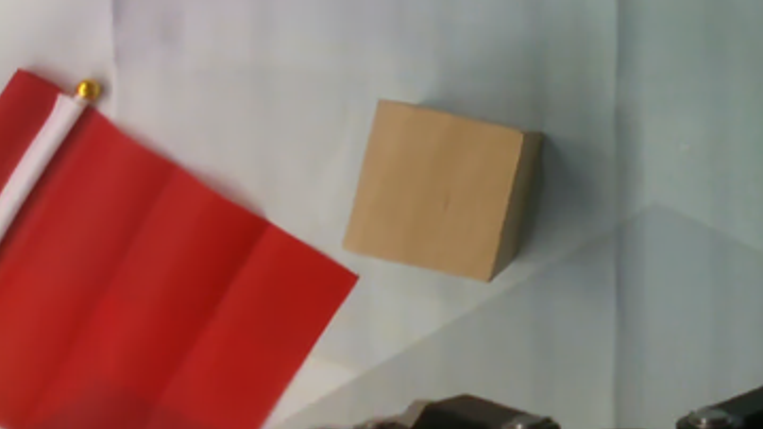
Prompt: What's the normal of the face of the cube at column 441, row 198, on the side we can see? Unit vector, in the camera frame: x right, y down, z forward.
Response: x=-0.24, y=0.09, z=-0.97

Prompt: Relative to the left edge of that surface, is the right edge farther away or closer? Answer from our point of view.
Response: closer

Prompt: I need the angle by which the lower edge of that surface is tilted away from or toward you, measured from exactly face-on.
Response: away from me by 4°

